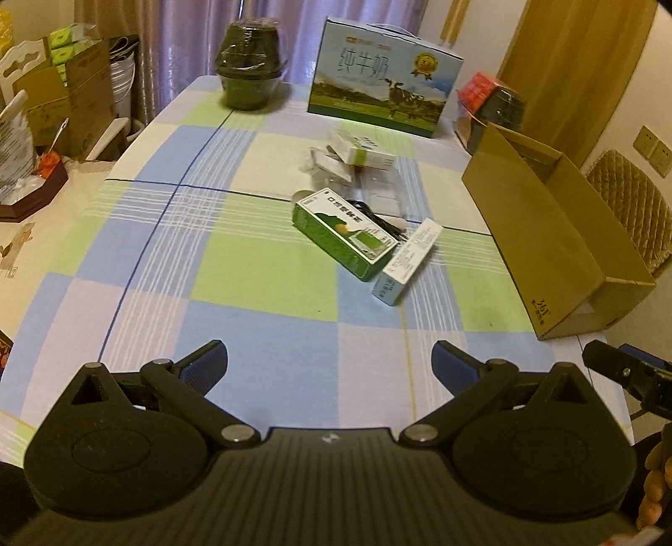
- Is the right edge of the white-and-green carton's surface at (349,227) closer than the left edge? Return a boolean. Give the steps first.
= Normal (right, down, forward): (0.25, -0.59, -0.77)
Result: False
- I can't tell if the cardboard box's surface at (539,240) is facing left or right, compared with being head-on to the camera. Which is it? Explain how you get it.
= Normal (right, down, forward): (-0.98, -0.04, -0.18)
Result: Left.
